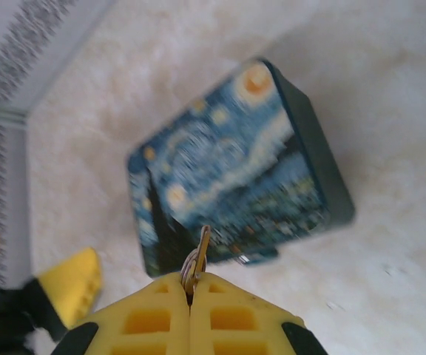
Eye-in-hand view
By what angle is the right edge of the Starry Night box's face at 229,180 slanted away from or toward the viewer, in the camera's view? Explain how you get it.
Normal (right, down, forward): x=-0.61, y=-0.09, z=-0.79
Result: 35° toward the viewer.
